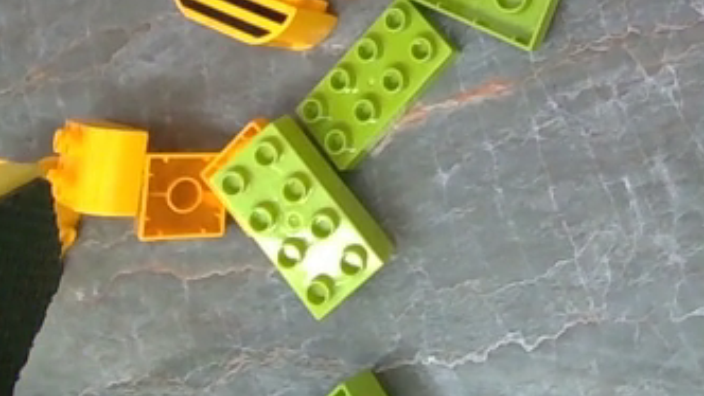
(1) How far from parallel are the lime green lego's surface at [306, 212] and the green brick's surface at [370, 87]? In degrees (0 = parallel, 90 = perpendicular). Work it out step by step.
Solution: Normal (right, down, forward): (-0.29, 0.23, -0.93)
Other normal: (-0.49, 0.06, -0.87)
Result: 15°
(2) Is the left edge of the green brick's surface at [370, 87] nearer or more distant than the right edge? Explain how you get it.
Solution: Normal (right, down, forward): (-0.49, 0.06, -0.87)
Result: More distant
